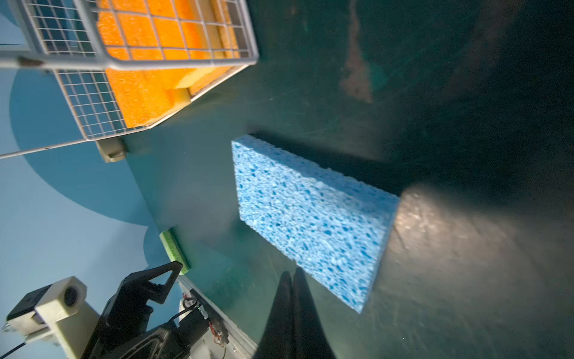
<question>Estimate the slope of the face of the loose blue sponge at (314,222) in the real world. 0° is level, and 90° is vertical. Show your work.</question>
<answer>Normal (right, down, forward): [-0.64, 0.37, -0.68]
Up: [-0.66, 0.39, -0.65]
Result: 2°.</answer>
